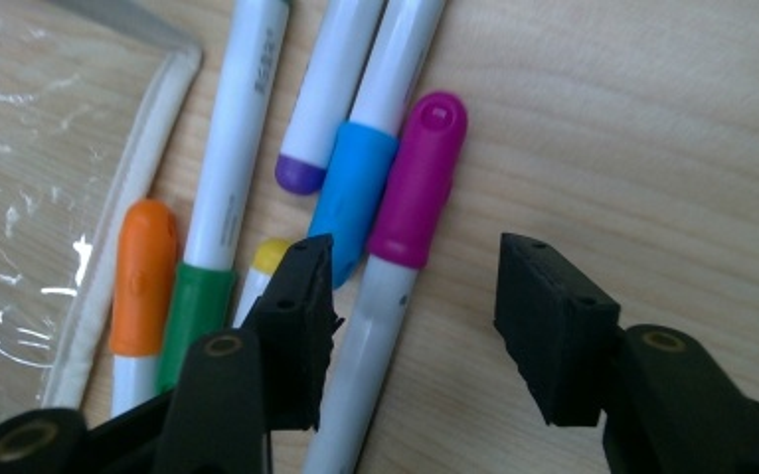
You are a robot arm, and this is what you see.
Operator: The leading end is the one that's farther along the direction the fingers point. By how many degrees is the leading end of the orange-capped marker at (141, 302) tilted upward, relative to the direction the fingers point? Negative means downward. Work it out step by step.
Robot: Ends: upper (151, 199); lower (131, 414)
Axis, lower to upper (right, down, forward): (0.11, -0.99, -0.03)
Fingers: (-0.01, -0.31, 0.95)
Result: 74
